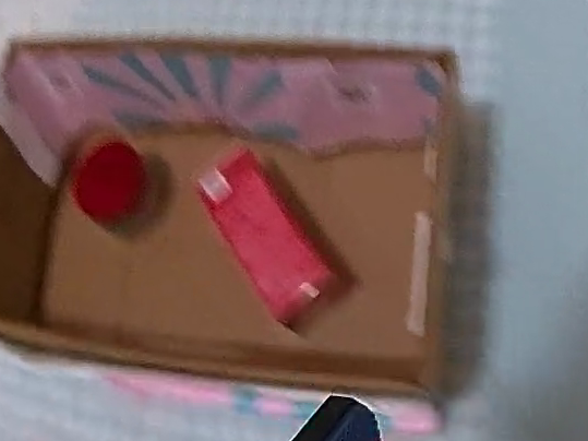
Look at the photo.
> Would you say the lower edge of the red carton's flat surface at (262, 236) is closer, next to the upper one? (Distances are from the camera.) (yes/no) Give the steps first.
Normal (right, down, forward): x=-0.33, y=-0.31, z=-0.89
Result: yes
